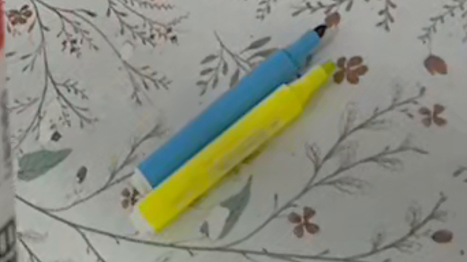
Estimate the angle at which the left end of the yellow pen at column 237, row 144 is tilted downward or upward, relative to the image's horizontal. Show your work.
Ends: left column 145, row 220; right column 330, row 66
Result: 40 degrees down
